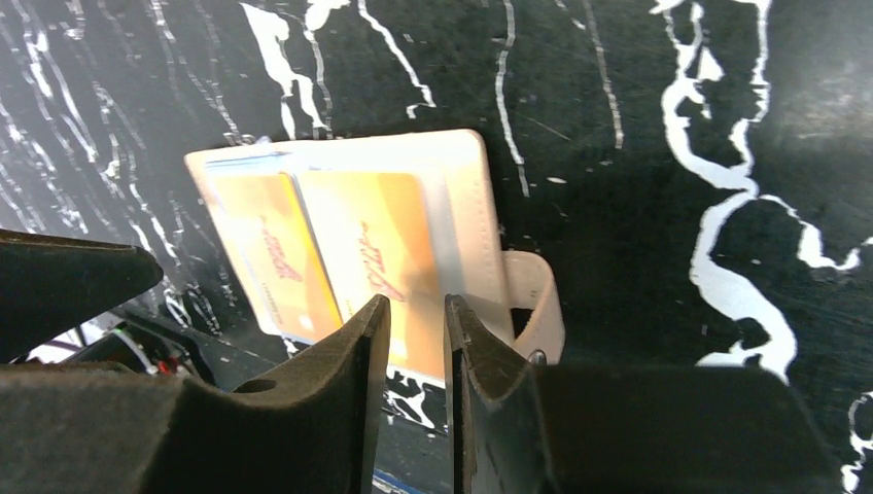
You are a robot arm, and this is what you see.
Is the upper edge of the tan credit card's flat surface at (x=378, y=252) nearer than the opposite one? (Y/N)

Y

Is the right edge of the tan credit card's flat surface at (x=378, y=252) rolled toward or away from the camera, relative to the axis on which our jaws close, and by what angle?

Toward the camera by 31°

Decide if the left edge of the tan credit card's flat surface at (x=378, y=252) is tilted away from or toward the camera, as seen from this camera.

Away from the camera

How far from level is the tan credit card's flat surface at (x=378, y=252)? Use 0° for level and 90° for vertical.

2°

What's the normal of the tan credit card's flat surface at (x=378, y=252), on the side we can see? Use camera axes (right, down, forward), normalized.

(-0.50, 0.45, -0.74)

